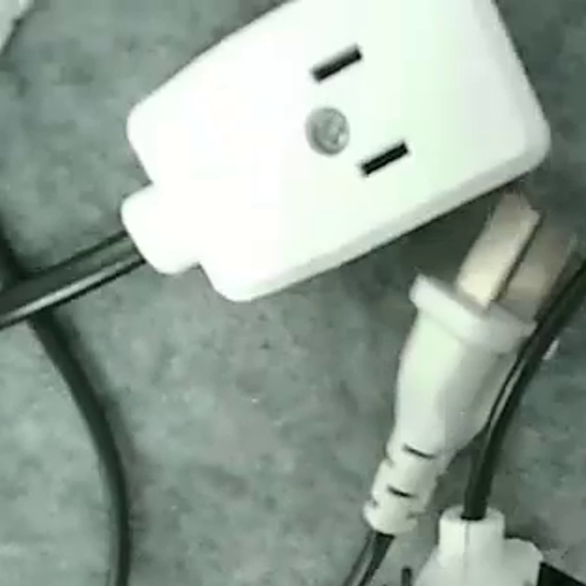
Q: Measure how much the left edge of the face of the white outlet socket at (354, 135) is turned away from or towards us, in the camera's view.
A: Away by 15°.
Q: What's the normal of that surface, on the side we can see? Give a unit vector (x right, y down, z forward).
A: [-0.33, 0.19, -0.92]
